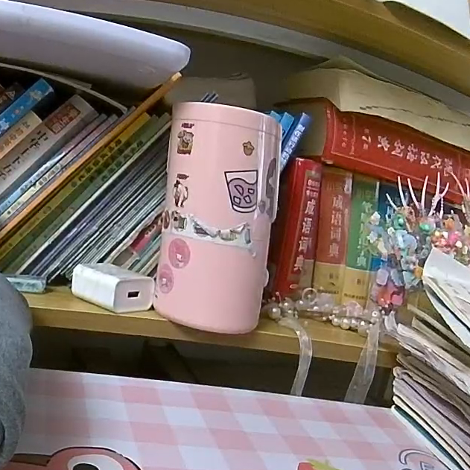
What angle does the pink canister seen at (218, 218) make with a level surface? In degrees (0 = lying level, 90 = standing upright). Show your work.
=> Ends: lower (201, 331); upper (228, 105)
Axis, upper to lower (right, down, forward): x=-0.17, y=0.98, z=0.05
Up: x=0.16, y=-0.98, z=-0.09
Result: 87°
